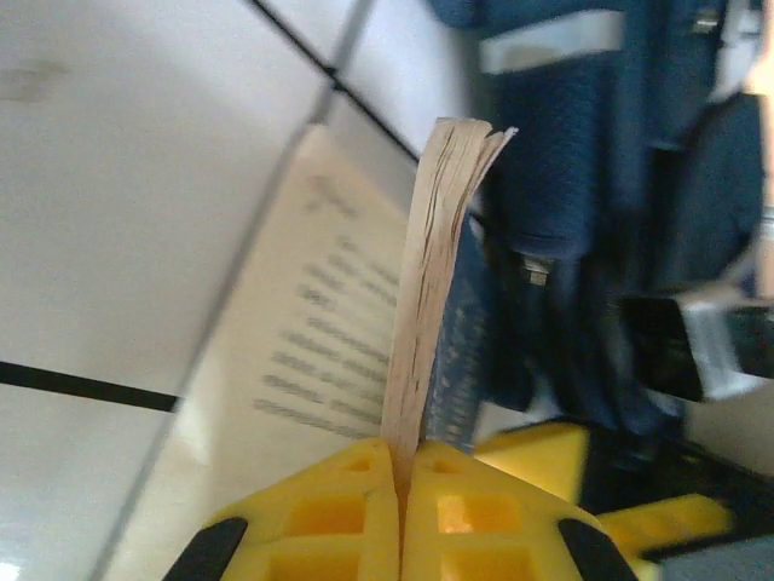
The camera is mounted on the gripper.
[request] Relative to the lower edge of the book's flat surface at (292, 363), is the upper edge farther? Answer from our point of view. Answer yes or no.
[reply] no
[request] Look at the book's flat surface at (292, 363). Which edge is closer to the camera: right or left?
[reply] left
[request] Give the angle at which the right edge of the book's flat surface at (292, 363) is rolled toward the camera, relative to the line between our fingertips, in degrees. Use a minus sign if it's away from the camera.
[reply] -49
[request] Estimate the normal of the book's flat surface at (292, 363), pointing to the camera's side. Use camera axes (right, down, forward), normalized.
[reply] (0.75, 0.10, -0.66)
